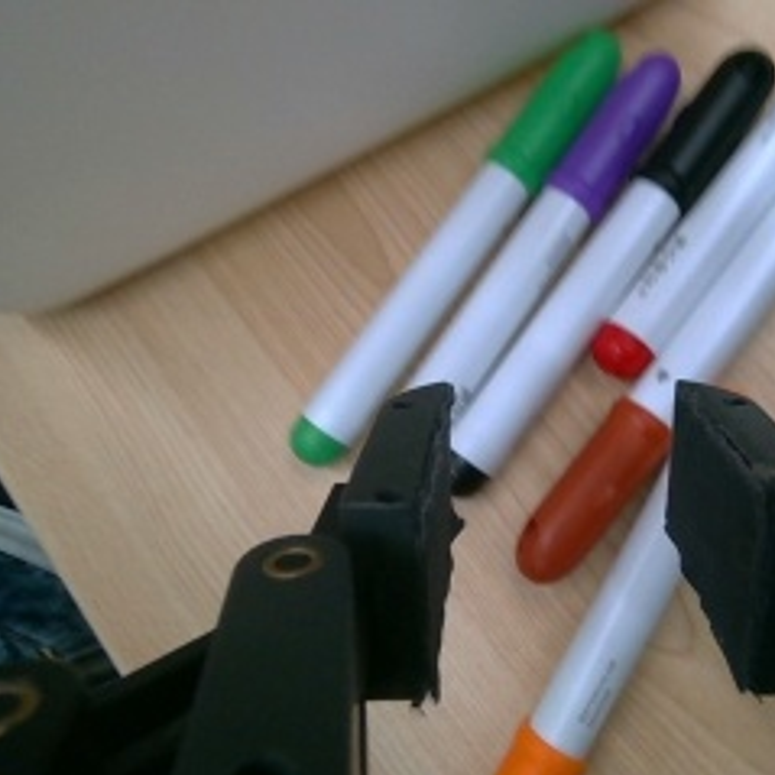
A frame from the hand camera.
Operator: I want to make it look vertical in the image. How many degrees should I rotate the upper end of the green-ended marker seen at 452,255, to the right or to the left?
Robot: turn it 36° left
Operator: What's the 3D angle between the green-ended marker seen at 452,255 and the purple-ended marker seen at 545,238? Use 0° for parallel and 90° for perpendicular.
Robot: 1°
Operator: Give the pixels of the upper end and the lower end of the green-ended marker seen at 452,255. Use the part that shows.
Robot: 613,36 and 303,460
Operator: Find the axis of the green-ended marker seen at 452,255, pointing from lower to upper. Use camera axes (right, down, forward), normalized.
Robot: (0.58, -0.81, -0.05)
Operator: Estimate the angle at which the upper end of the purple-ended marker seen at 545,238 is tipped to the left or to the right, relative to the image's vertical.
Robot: 35° right
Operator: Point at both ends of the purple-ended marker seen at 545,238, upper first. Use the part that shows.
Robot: 672,59 and 431,399
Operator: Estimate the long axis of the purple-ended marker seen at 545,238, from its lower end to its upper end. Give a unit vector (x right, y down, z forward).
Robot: (0.57, -0.82, -0.05)
